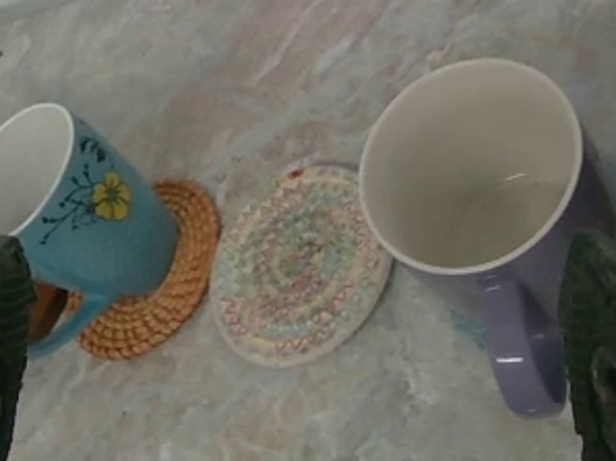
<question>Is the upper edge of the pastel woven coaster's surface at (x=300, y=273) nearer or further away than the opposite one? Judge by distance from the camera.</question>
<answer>further away</answer>
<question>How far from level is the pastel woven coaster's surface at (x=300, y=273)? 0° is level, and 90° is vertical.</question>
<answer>1°</answer>
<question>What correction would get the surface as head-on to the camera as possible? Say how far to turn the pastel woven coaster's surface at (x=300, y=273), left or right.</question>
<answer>turn it 34° right</answer>
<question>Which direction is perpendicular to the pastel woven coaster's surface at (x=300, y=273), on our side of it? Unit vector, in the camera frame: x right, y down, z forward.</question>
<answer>x=-0.50, y=-0.42, z=-0.76</answer>
